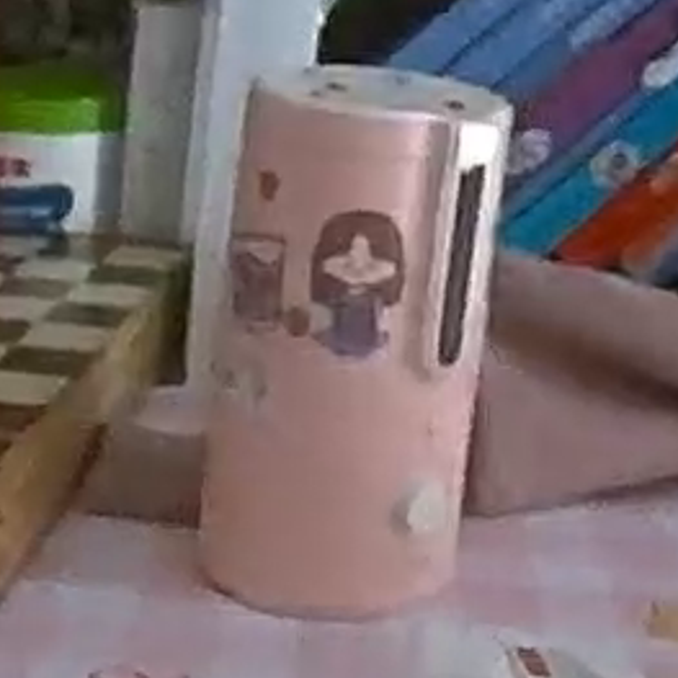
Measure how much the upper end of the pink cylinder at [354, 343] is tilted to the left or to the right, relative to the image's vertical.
Right by 6°.
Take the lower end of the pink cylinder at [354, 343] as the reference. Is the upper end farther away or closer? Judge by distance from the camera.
Closer.
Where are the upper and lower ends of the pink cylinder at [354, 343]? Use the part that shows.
[386, 71] and [328, 617]
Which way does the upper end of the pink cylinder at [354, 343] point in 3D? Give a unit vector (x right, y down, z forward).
[0.09, -0.95, -0.29]
